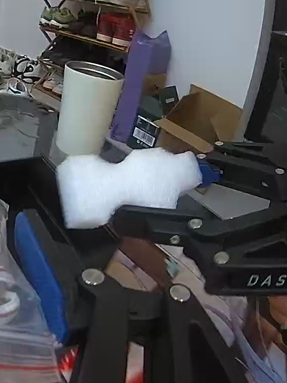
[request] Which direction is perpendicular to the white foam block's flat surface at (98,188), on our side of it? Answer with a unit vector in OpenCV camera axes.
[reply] x=0.53, y=-0.29, z=-0.80
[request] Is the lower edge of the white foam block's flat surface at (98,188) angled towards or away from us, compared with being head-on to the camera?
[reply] Towards
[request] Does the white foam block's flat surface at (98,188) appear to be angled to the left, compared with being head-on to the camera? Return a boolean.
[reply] False
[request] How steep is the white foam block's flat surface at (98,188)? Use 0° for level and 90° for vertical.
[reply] 37°
